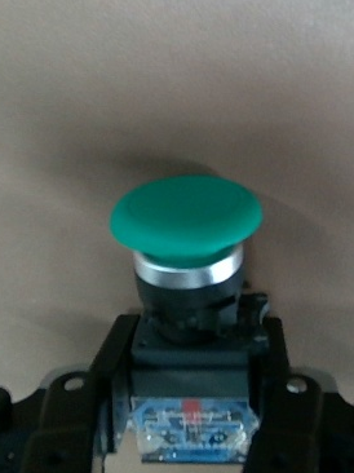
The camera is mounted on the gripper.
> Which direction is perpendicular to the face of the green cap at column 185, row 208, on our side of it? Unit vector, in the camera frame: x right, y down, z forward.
[-0.03, -0.77, -0.63]
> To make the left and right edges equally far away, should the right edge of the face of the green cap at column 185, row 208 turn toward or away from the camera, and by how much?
turn it away from the camera by 2 degrees
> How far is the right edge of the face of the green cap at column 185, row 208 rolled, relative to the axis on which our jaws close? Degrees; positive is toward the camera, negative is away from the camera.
-2
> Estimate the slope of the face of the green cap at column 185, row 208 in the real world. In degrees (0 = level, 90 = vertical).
76 degrees
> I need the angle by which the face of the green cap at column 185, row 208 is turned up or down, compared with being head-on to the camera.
up by 54 degrees
